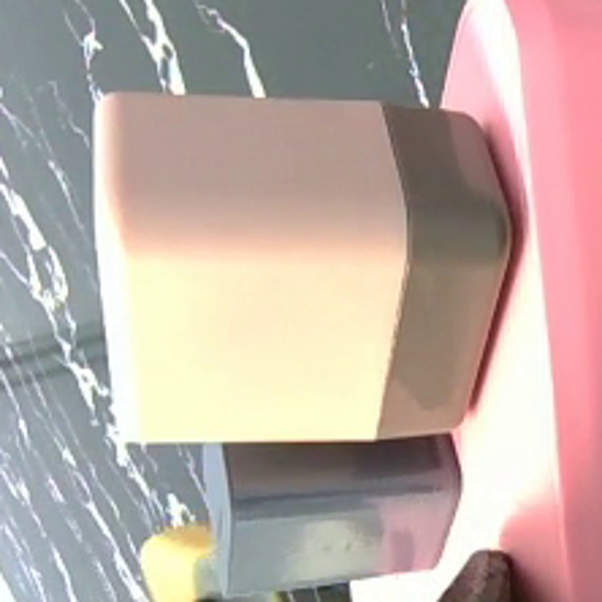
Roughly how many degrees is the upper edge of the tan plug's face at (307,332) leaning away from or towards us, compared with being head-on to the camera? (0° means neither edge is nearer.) 43° towards
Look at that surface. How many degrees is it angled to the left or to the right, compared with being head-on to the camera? 8° right
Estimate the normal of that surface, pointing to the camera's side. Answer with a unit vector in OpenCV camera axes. (0.10, 0.66, -0.74)
